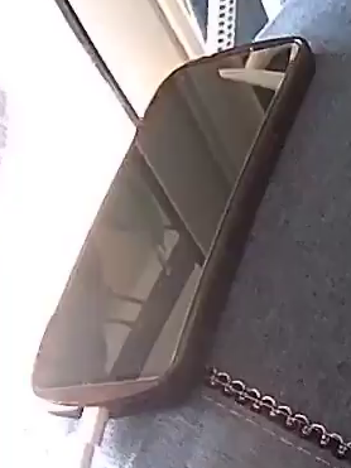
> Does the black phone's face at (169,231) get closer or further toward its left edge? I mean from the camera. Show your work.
Normal (right, down, forward): x=-0.49, y=-0.65, z=-0.58
Result: Further
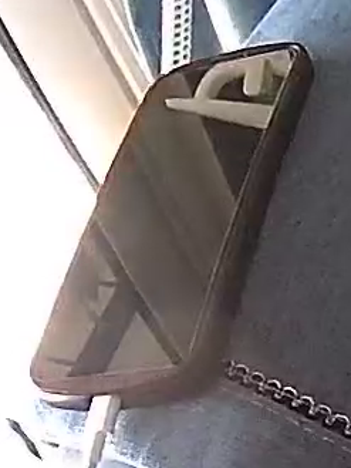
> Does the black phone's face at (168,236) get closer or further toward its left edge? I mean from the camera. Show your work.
Normal (right, down, forward): x=-0.43, y=-0.69, z=-0.58
Result: Further
